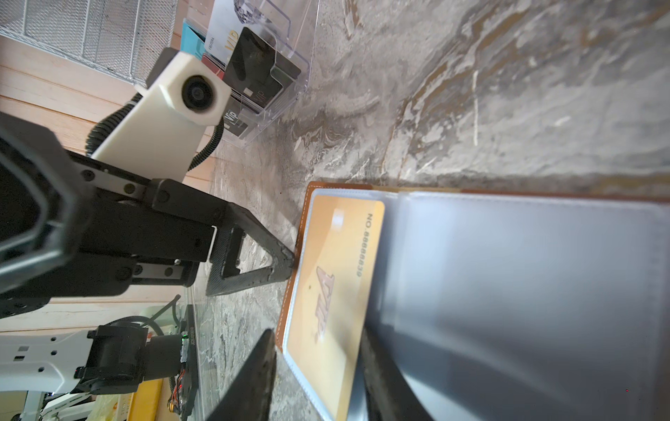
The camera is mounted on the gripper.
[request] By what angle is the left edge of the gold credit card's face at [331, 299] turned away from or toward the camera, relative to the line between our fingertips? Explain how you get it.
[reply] Normal (right, down, forward): (-0.77, -0.15, -0.62)
Line between the fingertips: (1.00, 0.00, 0.08)
Result: away by 55°
